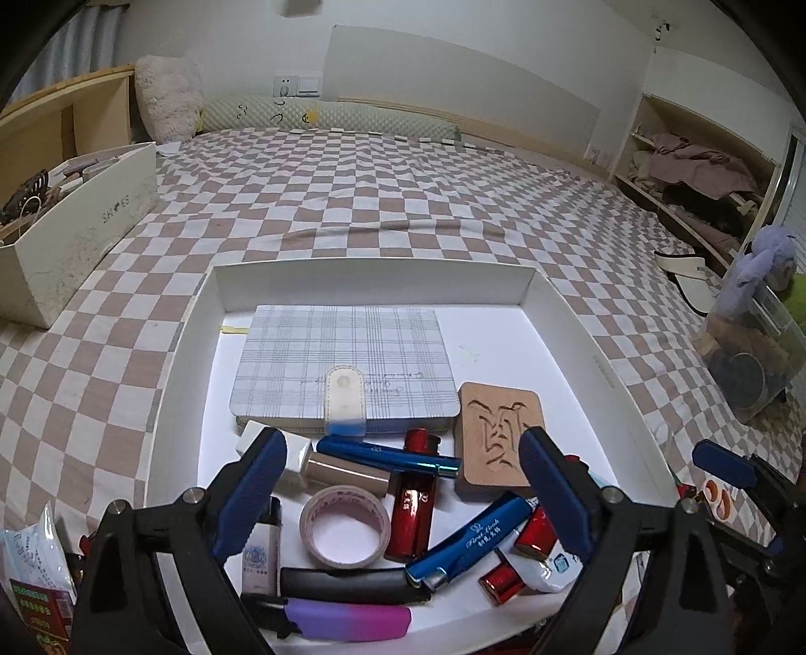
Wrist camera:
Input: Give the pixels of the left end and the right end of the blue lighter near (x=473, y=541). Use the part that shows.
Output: (x=412, y=585) and (x=529, y=491)
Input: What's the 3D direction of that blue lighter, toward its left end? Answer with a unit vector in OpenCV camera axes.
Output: (-0.80, 0.24, -0.55)
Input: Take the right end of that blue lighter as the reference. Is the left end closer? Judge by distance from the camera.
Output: yes
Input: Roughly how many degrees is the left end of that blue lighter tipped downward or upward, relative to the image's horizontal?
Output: down by 38°
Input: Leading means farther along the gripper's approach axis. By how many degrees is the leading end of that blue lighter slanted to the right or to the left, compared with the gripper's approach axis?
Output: right by 55°
